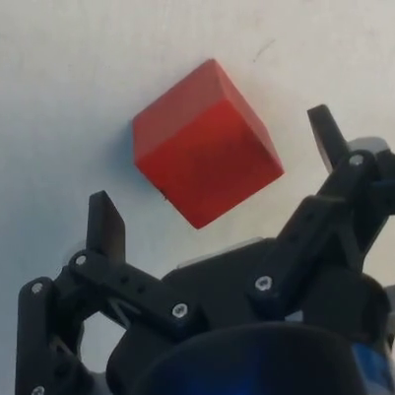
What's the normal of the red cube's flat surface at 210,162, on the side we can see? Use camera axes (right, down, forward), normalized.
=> [0.08, 0.53, -0.85]
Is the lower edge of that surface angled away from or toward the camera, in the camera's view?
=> away
